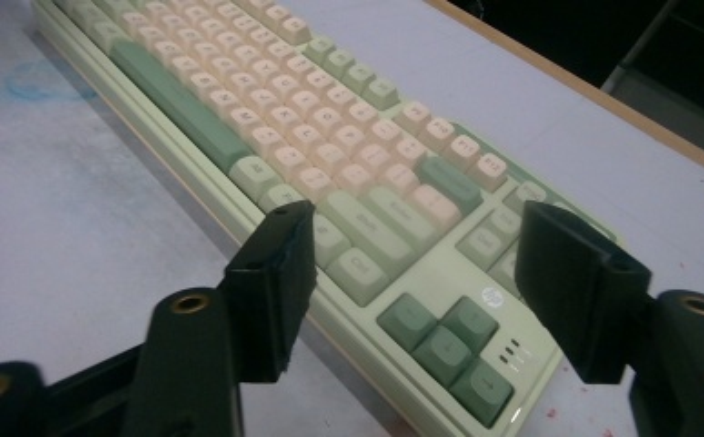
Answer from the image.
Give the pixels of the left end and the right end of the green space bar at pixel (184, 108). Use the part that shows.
(115, 44) and (240, 162)
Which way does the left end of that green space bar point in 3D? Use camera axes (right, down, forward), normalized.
(-0.69, -0.62, 0.37)
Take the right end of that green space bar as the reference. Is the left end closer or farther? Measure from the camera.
farther
